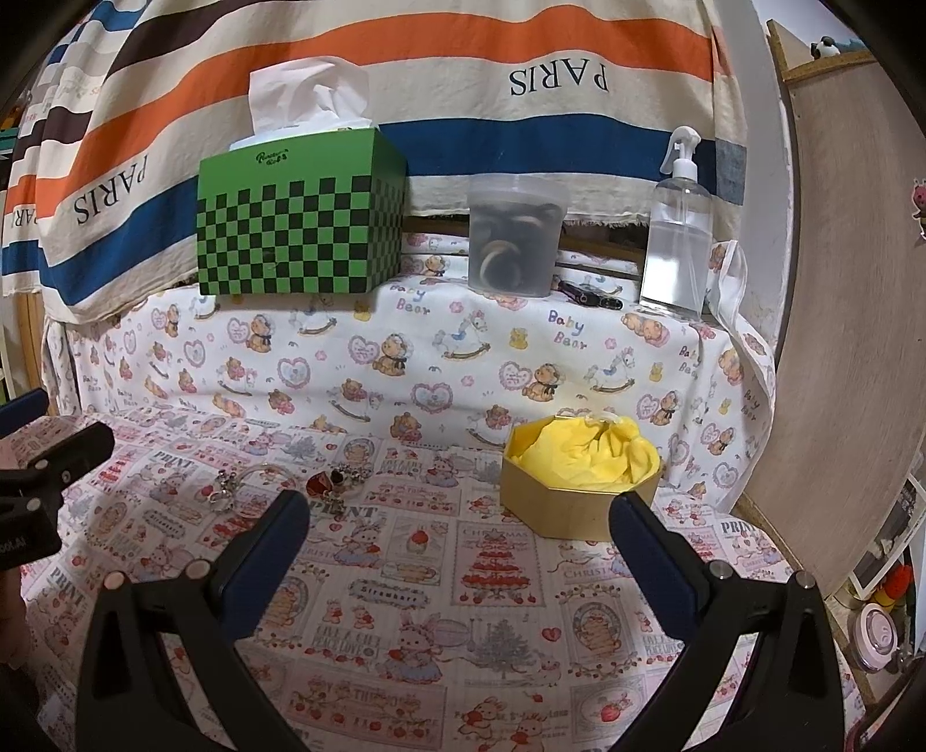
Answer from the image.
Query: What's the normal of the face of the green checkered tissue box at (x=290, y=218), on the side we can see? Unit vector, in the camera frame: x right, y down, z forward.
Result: x=-0.03, y=0.41, z=-0.91
